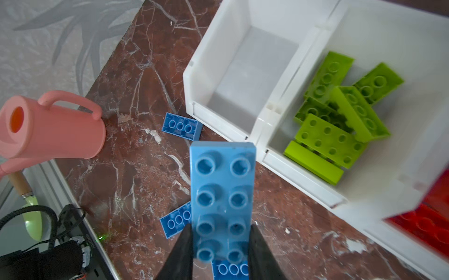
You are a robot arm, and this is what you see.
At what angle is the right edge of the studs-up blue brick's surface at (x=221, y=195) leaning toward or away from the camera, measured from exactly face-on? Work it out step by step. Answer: Normal (right, down, forward): (-0.02, 0.18, -0.98)
Result: toward by 2°
